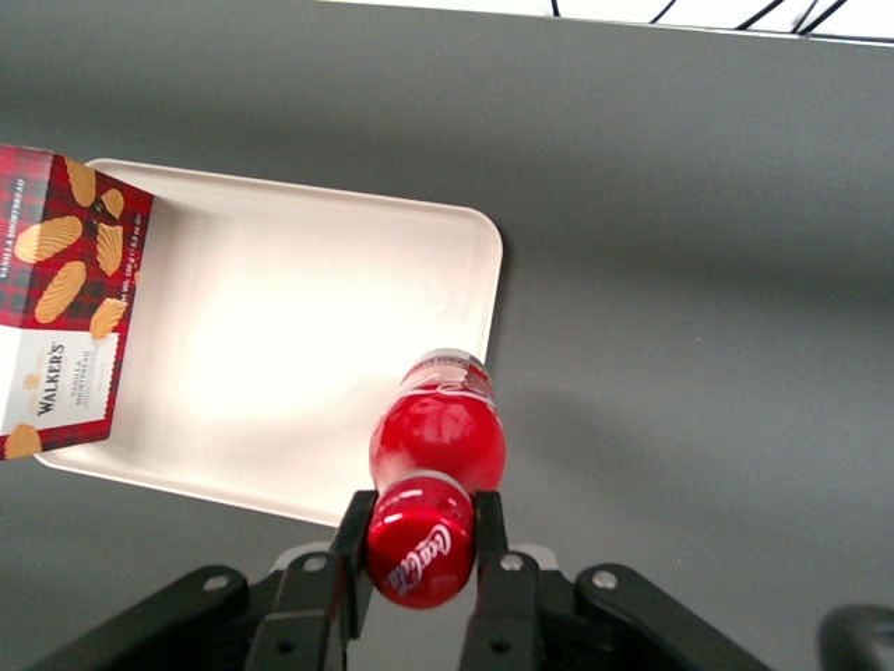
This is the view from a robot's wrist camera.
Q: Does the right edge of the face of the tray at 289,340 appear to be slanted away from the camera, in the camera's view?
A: No
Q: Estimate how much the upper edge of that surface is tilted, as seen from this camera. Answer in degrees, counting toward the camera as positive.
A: -1
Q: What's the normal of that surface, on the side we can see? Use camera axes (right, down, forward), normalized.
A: (-0.10, -0.03, -0.99)
